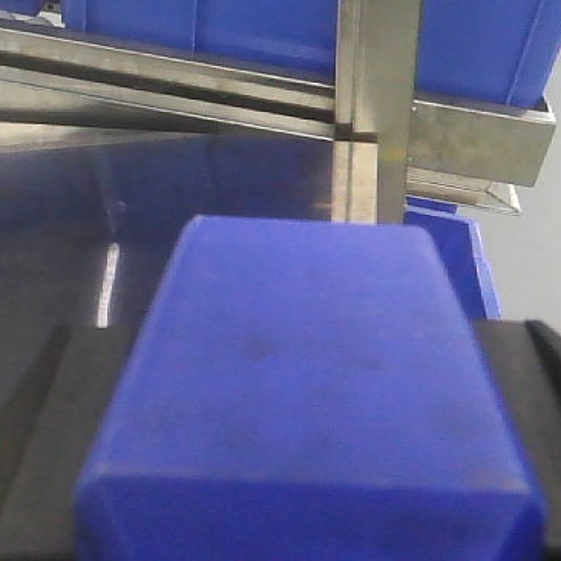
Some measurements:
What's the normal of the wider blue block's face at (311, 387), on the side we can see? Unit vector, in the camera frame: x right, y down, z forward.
[0.00, -0.85, -0.52]

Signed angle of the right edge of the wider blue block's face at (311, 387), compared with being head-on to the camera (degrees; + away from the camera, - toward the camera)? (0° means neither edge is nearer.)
1

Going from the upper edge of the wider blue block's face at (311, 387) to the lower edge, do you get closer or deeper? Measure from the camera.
closer

